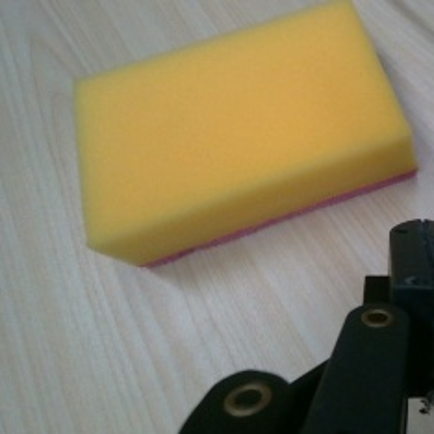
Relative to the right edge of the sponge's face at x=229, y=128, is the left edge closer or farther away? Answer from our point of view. Farther away
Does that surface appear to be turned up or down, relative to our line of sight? Up
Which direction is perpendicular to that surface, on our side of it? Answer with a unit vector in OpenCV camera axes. (-0.43, -0.35, -0.83)
